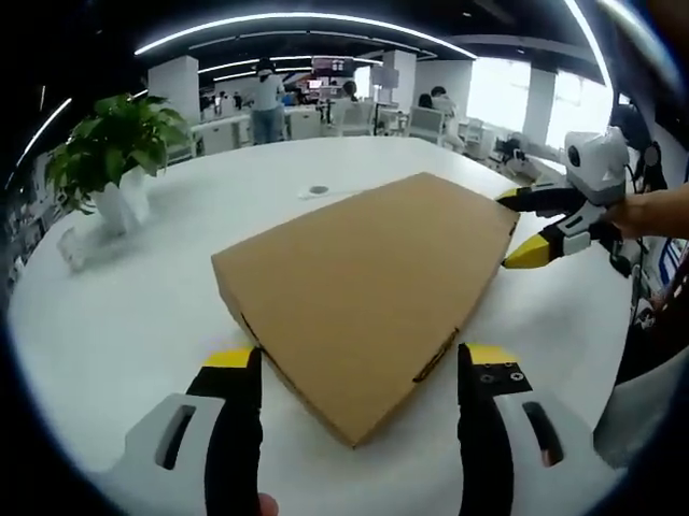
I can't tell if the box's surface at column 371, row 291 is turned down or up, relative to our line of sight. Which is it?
up
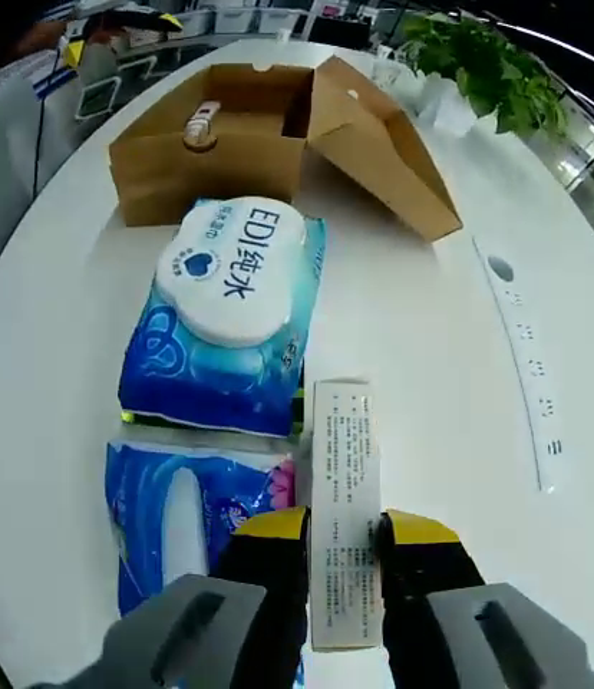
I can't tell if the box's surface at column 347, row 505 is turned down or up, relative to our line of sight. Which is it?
up
